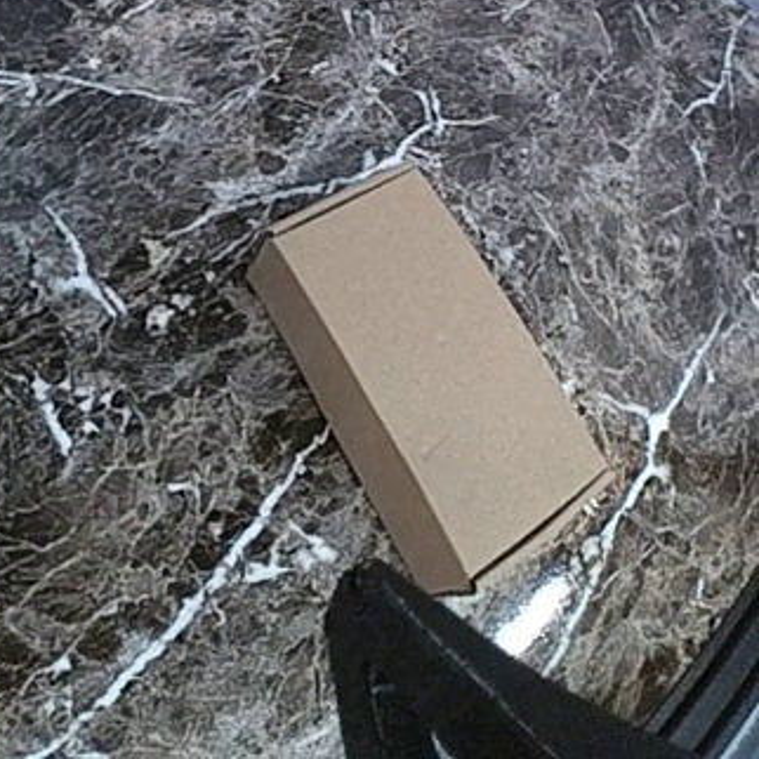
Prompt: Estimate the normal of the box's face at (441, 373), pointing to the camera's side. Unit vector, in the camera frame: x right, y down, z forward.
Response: x=0.35, y=-0.30, z=-0.89

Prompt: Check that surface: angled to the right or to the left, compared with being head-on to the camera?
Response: To the right

